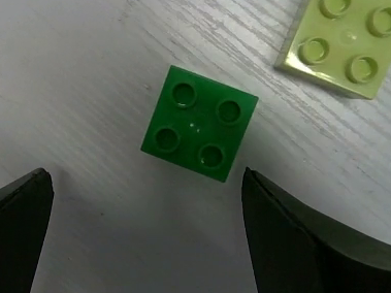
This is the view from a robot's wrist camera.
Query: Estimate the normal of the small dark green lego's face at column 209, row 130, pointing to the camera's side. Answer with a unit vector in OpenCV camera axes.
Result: x=-0.03, y=0.15, z=-0.99
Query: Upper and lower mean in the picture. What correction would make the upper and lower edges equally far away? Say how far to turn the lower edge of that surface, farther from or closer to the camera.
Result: turn it closer to the camera by 6°
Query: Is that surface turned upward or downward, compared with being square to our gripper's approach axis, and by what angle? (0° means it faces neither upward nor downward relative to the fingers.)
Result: up by 44°
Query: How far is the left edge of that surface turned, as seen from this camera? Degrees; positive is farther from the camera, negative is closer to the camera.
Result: 0
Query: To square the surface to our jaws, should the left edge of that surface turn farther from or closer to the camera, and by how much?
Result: turn it closer to the camera by 6°
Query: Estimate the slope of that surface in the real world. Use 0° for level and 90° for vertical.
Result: 1°
